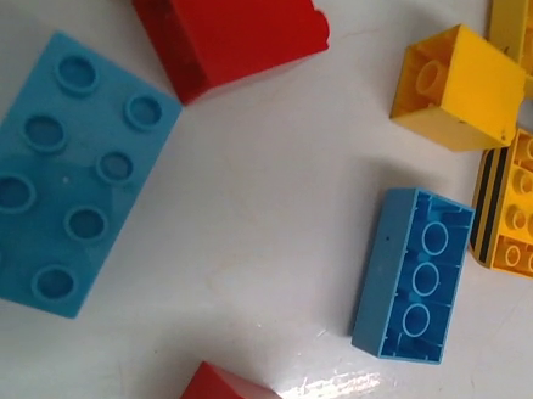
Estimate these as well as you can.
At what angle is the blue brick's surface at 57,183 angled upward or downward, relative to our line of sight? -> Up by 2°.
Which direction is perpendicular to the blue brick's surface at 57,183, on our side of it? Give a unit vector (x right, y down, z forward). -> (0.41, -0.02, -0.91)
